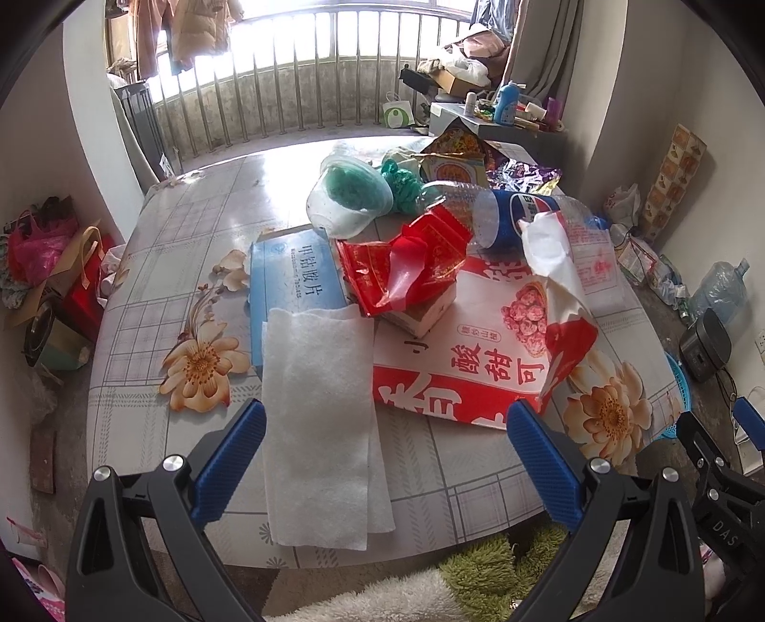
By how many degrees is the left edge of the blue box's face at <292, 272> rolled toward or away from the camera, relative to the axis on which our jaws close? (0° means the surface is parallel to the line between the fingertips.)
0 degrees.

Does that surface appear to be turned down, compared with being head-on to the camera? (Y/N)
N

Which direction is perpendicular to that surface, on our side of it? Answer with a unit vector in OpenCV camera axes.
(0.02, -0.61, -0.79)

